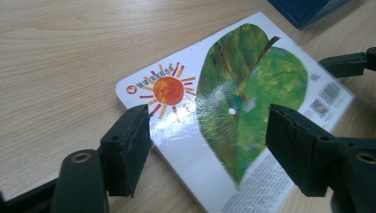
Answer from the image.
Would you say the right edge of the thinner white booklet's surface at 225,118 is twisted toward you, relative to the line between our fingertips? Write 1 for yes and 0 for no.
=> 0
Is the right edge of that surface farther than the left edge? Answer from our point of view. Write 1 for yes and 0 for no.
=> 1
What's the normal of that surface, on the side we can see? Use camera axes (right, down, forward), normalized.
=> x=0.24, y=-0.44, z=-0.87
